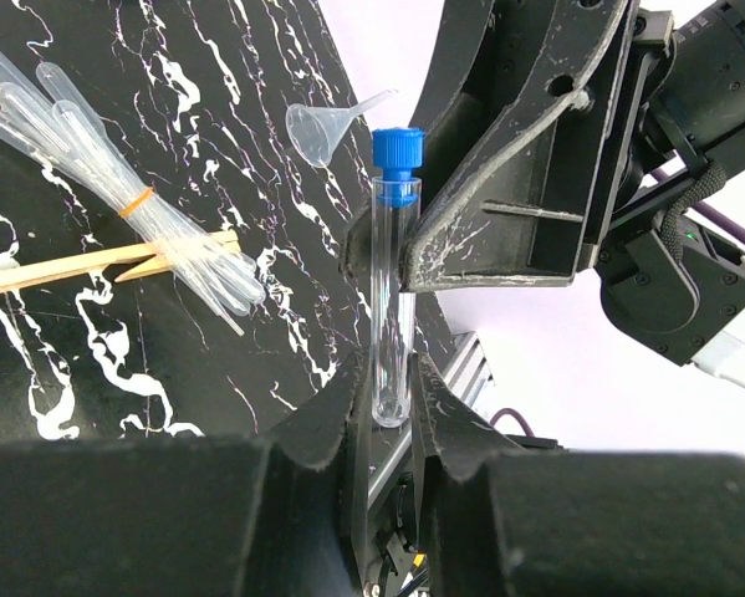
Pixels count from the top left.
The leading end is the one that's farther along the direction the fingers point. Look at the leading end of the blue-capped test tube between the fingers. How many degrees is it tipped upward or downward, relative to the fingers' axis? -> 64 degrees upward
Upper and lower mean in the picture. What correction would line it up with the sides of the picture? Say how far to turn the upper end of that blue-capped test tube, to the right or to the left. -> turn it 1 degree to the left
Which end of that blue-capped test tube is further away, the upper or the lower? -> the lower end
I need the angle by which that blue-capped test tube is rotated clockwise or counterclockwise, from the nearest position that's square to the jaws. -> 1 degree clockwise
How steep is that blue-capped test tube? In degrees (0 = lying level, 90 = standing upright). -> 25 degrees
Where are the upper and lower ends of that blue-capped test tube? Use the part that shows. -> (393, 128) and (388, 427)
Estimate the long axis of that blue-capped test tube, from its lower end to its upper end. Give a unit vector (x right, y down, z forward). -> [0.00, -0.92, -0.39]
